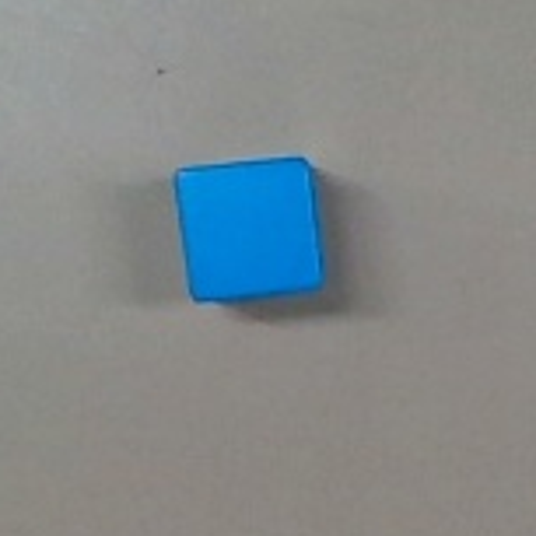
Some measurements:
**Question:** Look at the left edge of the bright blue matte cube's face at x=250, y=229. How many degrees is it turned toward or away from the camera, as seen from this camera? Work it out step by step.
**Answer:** Normal (right, down, forward): [-0.02, 0.01, -1.00]
Result: Away by 2°

